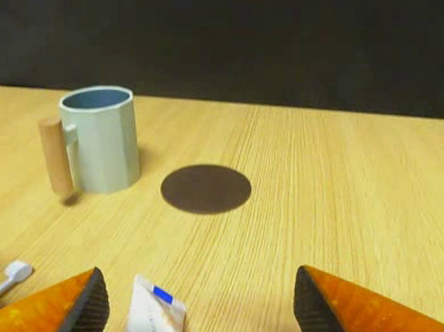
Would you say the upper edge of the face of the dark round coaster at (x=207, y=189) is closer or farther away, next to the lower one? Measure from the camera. farther away
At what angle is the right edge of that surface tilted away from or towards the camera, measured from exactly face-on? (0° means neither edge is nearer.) 2° towards
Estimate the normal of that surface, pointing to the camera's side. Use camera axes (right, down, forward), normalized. [0.00, -0.84, -0.54]
